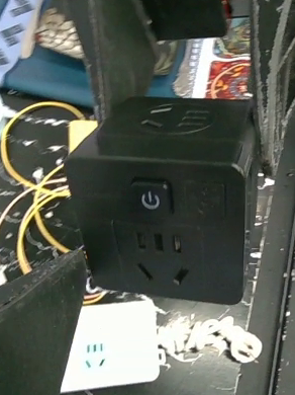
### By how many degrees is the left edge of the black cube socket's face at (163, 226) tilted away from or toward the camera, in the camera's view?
20° away

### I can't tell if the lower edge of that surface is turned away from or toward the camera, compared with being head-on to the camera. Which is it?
away

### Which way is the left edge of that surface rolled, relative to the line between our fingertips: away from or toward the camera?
away

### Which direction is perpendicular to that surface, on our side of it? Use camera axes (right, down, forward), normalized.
x=-0.31, y=0.52, z=-0.80

